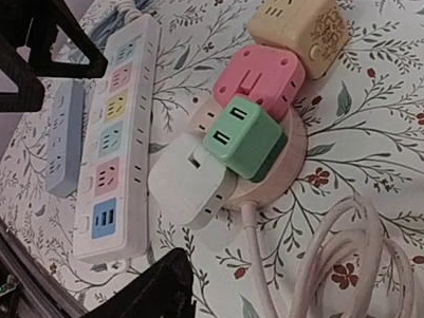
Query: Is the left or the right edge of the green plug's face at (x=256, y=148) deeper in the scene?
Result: The right edge.
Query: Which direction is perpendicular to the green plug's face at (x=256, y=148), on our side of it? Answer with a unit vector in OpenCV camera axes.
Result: x=0.56, y=0.43, z=-0.71
